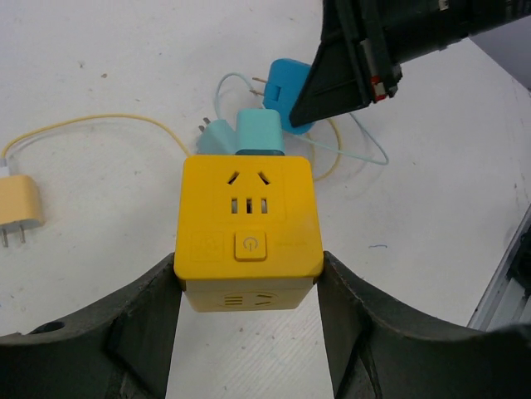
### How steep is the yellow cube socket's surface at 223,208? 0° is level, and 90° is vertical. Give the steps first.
Normal (right, down, forward): [0.10, -0.44, -0.89]
Up: [0.23, -0.35, -0.91]
Result: 9 degrees.

